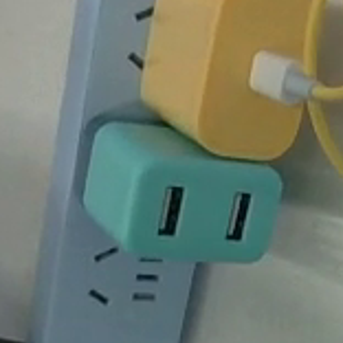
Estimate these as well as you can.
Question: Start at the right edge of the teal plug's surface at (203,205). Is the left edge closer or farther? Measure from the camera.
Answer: Closer

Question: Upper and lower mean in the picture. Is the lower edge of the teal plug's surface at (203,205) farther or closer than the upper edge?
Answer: Farther

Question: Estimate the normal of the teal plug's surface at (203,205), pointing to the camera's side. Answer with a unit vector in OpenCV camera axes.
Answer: [0.28, 0.27, -0.92]

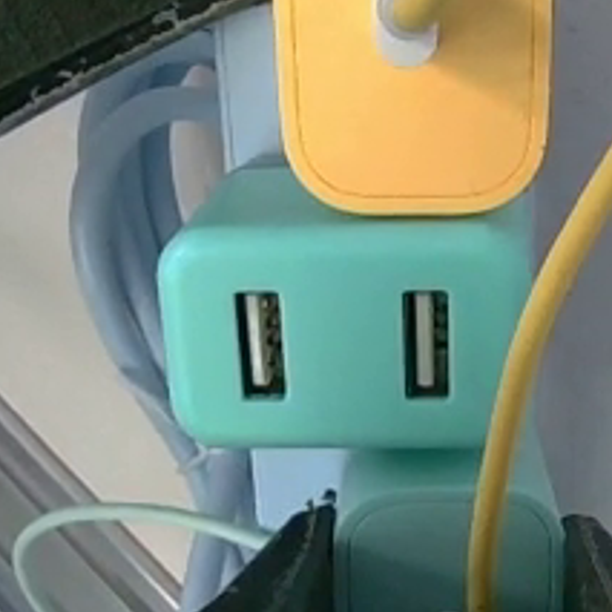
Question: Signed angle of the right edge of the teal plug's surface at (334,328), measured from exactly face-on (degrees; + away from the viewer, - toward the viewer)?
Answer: -6

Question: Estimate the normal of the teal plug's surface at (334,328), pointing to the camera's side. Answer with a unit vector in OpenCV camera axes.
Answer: [-0.12, 0.27, -0.96]

